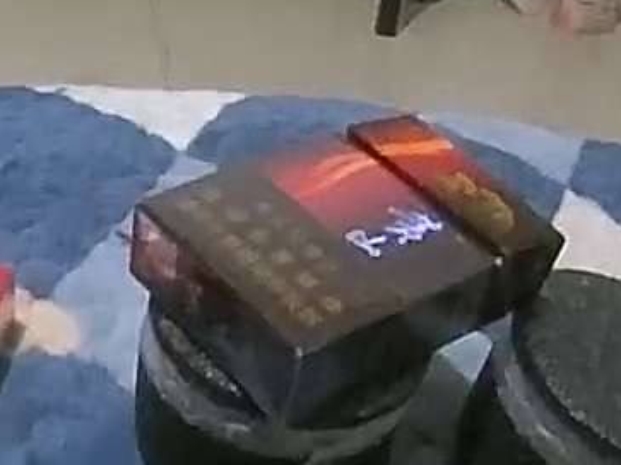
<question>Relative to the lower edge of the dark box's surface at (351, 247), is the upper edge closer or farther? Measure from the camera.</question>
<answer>farther</answer>
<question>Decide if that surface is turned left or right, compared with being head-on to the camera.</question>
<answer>right</answer>
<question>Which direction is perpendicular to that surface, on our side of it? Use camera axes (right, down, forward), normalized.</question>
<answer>(0.22, -0.74, -0.64)</answer>
